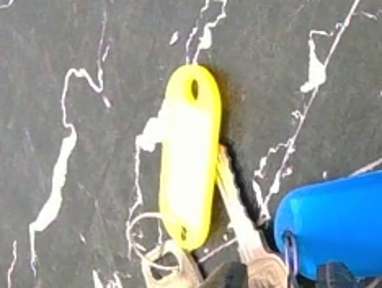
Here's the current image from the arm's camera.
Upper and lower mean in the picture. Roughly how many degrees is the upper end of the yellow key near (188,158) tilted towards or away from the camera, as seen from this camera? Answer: towards by 15 deg
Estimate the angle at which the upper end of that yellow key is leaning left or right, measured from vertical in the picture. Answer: right by 3 deg
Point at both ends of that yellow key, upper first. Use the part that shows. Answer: (193,65) and (183,249)
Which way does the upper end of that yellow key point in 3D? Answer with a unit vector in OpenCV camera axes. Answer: x=0.06, y=-0.97, z=-0.23
